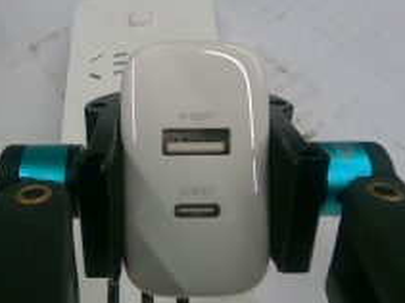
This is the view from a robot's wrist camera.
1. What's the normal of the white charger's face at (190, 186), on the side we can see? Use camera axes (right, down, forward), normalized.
(0.07, 0.01, -1.00)
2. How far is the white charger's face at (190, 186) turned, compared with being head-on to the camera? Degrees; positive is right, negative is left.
2
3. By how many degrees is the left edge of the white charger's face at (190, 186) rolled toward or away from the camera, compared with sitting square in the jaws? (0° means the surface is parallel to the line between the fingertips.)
3° away
